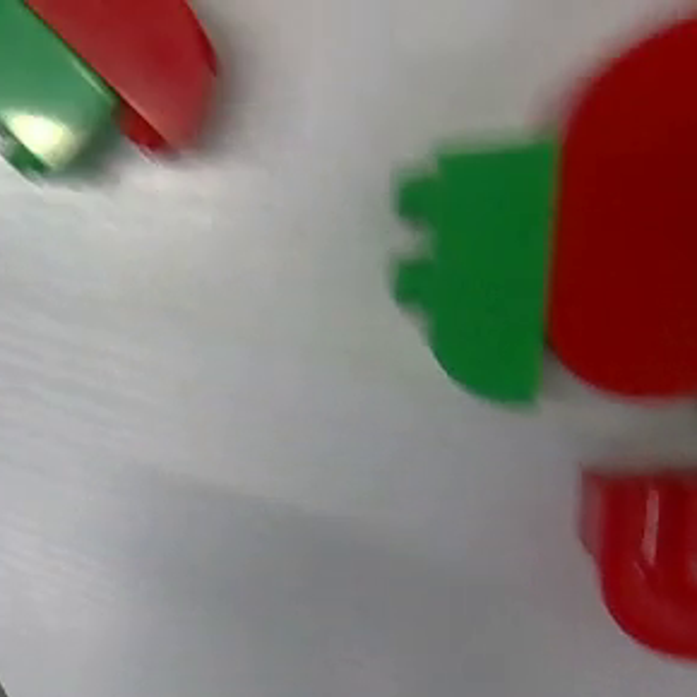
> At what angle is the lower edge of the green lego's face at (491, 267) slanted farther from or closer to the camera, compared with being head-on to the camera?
4 degrees farther
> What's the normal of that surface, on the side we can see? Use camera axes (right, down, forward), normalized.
(-0.01, 0.13, -0.99)
